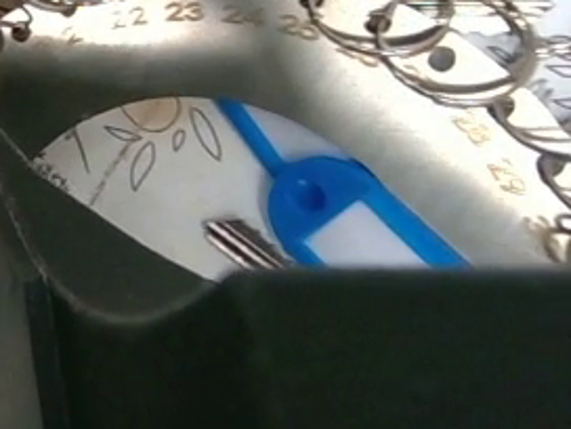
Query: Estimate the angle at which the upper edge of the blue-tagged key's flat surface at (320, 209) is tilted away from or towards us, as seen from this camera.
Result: Towards us by 7 degrees.
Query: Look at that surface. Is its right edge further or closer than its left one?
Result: Closer.
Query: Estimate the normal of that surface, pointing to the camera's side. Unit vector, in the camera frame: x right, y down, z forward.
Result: x=-0.24, y=0.13, z=-0.96
